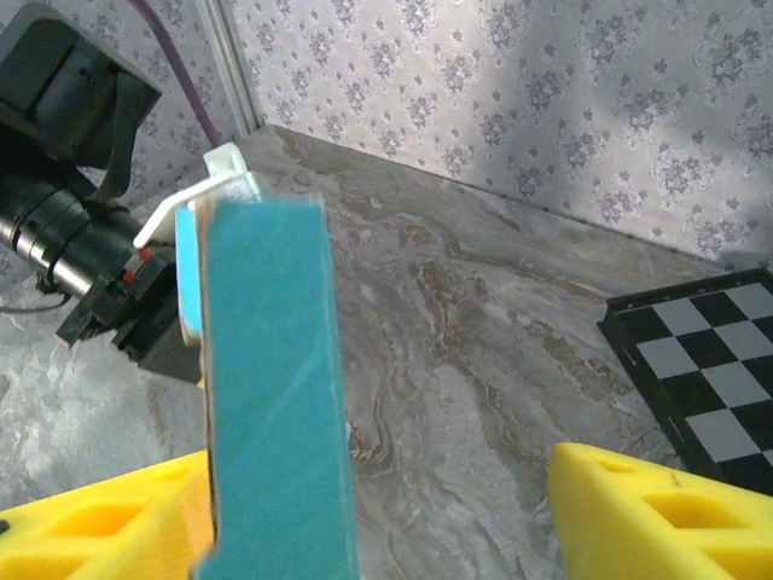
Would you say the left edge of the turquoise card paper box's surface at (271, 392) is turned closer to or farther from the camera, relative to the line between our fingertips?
closer to the camera
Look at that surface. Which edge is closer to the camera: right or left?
the left edge
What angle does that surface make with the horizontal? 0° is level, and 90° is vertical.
50°
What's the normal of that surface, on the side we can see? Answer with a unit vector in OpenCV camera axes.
x=0.41, y=-0.01, z=-0.91
